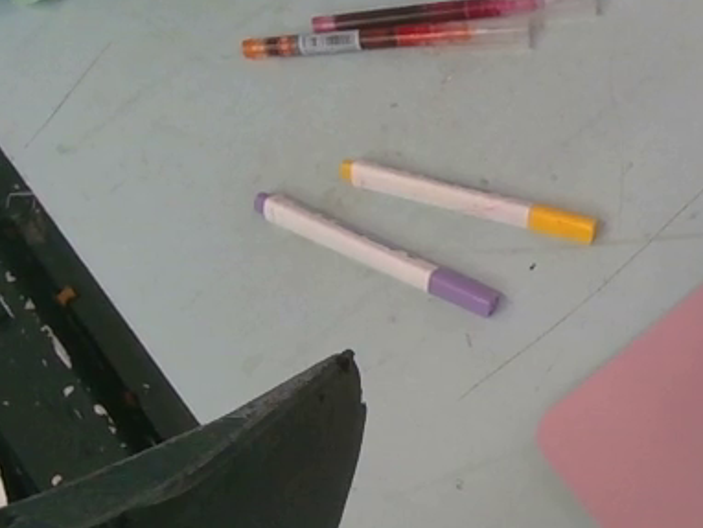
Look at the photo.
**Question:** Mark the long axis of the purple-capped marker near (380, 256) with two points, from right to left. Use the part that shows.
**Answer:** (496, 308) and (255, 200)

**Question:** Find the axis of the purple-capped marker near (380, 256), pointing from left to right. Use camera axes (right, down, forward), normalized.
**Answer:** (0.84, 0.39, -0.37)

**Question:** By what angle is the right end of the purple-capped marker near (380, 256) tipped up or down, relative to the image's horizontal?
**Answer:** down by 24 degrees

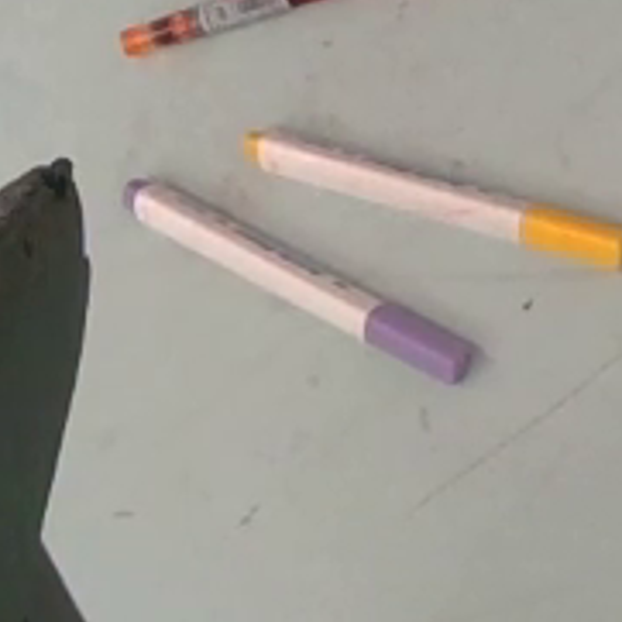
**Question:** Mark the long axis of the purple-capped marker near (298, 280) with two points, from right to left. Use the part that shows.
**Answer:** (471, 369) and (126, 192)

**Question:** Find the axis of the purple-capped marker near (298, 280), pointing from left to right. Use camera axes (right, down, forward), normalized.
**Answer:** (0.83, 0.43, -0.37)

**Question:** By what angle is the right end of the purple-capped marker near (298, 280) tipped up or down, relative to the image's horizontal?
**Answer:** down by 27 degrees

